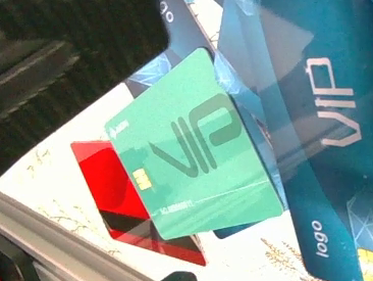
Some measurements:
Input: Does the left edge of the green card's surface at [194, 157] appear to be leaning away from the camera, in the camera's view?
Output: Yes.
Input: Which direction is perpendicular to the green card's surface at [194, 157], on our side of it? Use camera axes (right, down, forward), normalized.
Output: (-0.79, 0.37, -0.50)
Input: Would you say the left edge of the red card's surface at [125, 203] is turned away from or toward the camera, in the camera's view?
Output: Away.
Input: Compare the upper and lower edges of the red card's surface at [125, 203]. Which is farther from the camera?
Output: Lower.
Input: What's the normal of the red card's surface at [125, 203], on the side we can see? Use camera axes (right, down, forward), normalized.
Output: (-0.78, 0.38, -0.49)
